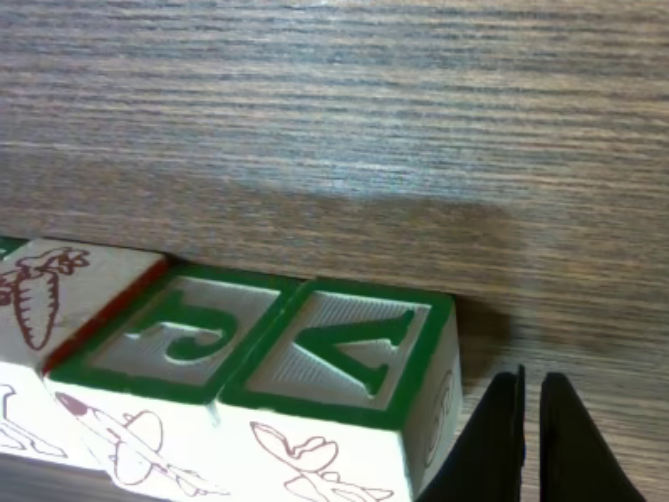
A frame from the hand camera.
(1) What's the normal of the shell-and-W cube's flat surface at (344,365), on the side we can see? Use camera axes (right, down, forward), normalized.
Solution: (-0.18, -0.77, -0.62)
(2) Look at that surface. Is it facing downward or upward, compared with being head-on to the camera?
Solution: up
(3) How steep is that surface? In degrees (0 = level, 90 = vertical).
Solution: 87 deg
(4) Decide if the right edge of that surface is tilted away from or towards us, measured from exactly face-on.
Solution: towards
